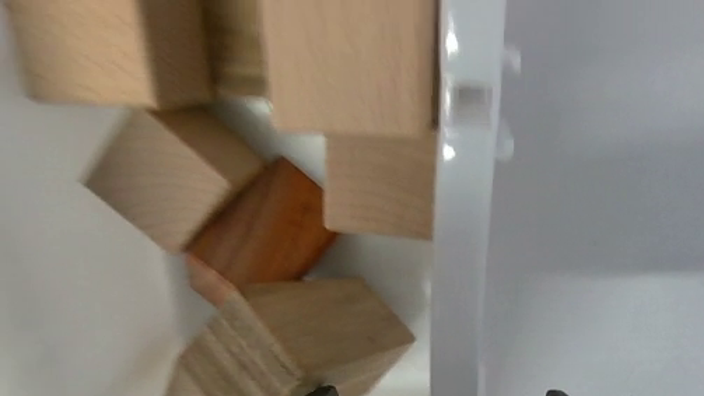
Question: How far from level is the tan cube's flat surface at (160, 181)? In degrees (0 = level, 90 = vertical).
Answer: 7 deg

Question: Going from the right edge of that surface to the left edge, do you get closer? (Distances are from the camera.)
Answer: nope

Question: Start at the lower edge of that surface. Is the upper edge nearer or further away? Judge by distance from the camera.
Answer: nearer

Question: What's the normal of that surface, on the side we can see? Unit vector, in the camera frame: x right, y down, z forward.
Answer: x=-0.32, y=0.23, z=-0.92

